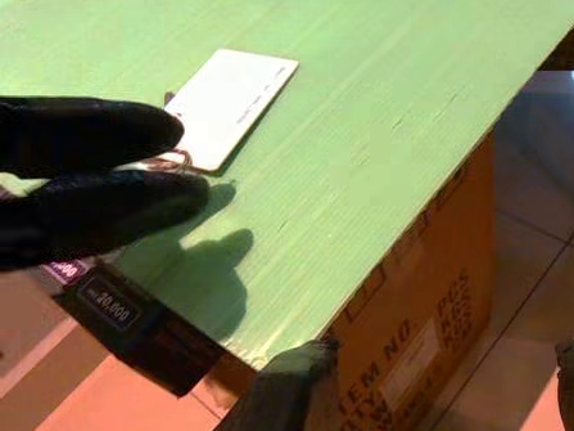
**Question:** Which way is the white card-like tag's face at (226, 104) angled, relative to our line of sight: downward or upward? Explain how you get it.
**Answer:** Normal (right, down, forward): [-0.30, -0.61, -0.74]
Result: upward

